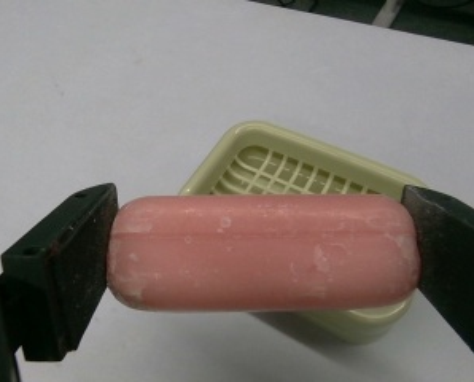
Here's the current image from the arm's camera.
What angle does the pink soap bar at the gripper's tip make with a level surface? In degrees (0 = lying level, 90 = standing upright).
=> 4°
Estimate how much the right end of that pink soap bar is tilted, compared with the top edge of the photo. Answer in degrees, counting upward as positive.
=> 2
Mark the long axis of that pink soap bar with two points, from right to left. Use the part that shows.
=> 418,249 and 109,258
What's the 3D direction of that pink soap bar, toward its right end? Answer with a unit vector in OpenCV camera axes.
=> [1.00, -0.02, 0.03]
